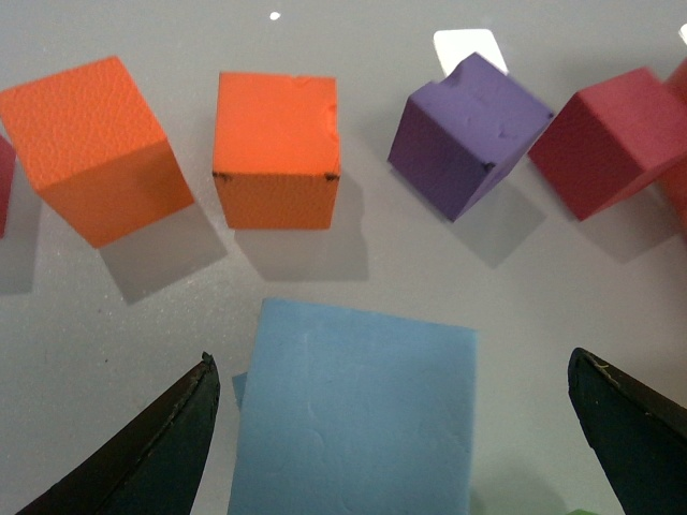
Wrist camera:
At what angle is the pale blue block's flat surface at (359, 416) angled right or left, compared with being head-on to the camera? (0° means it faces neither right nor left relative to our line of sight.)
8° right.

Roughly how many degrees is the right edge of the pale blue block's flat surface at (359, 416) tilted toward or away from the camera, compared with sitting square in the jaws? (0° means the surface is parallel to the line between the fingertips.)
4° away.

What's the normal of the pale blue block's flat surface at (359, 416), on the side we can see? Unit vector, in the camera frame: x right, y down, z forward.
[0.10, -0.41, -0.91]

